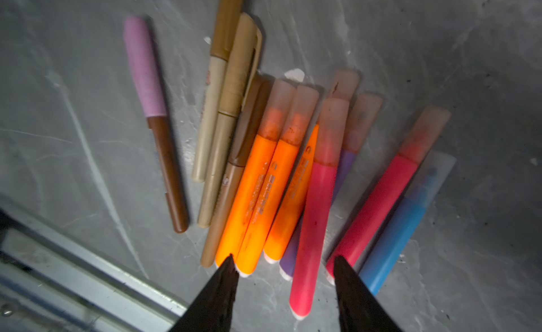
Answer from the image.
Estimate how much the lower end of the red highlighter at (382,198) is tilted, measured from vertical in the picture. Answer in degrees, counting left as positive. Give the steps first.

Ends: lower (328,280); upper (441,108)
Result: 33

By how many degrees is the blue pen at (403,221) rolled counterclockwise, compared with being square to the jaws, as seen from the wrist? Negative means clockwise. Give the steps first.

Ends: upper (443,152); lower (364,287)
Axis, lower to upper (right, down, forward): [0.44, -0.88, -0.19]
Fingers: [0.05, -0.49, 0.87]
Result: -28

